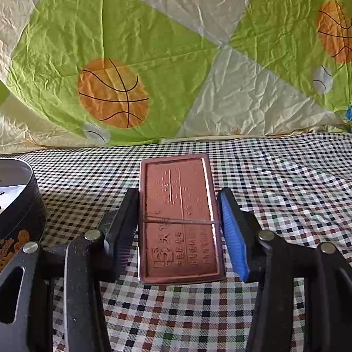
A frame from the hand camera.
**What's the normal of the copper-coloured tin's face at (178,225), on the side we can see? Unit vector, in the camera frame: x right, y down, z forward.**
x=-0.09, y=-0.49, z=-0.87

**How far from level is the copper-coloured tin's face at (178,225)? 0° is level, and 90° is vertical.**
30 degrees

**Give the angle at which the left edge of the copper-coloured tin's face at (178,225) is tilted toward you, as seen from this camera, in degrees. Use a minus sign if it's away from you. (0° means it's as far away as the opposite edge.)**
-5

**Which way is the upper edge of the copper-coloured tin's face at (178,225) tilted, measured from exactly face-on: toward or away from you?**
away

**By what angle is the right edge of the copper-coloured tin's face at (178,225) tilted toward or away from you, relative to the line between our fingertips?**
5 degrees toward

